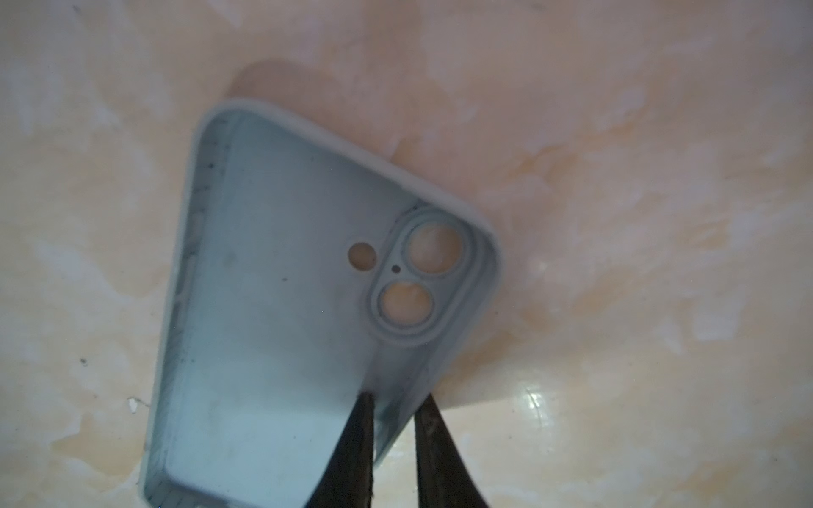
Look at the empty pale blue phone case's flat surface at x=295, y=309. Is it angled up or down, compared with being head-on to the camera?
down

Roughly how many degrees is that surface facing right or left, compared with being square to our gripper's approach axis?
left by 4°

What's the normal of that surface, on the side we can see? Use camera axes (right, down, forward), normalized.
(-0.02, 0.40, -0.92)

